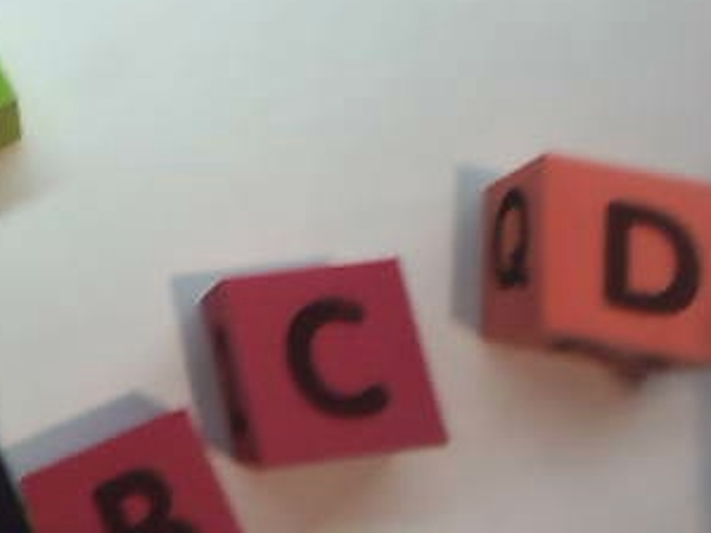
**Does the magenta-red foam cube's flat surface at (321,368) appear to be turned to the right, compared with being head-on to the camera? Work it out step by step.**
Normal (right, down, forward): [0.21, -0.15, -0.96]
Result: Yes

